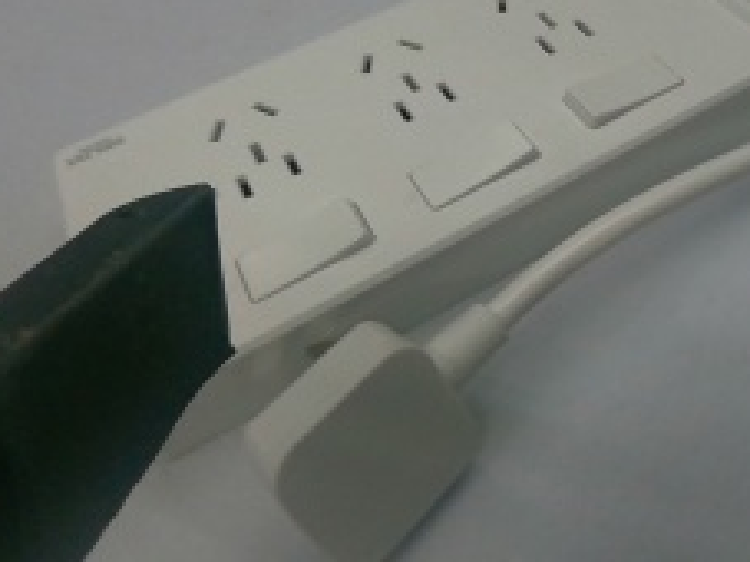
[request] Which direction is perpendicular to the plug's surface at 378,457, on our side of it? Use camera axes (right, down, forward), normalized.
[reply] x=0.46, y=0.30, z=-0.83
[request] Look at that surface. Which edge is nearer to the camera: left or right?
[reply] The left edge.
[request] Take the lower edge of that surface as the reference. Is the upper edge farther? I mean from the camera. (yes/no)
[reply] No.
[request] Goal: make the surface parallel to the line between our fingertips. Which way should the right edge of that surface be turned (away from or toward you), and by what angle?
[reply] Turn it toward me by 36 degrees.
